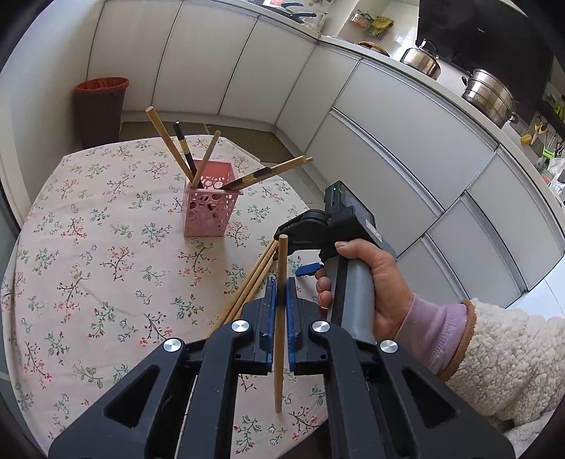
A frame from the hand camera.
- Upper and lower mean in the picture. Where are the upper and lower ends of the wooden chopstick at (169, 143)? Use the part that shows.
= (148, 107) and (192, 179)
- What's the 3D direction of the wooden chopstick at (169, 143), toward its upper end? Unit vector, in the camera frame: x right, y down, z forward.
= (-0.06, -0.39, -0.92)
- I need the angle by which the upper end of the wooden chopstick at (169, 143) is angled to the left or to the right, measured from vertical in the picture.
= 32° to the left
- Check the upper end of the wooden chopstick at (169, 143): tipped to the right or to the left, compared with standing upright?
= To the left
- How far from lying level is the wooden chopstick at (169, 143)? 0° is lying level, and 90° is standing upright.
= 56°
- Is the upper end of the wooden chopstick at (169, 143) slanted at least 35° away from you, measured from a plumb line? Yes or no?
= No
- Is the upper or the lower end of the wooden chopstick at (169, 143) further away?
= The lower end
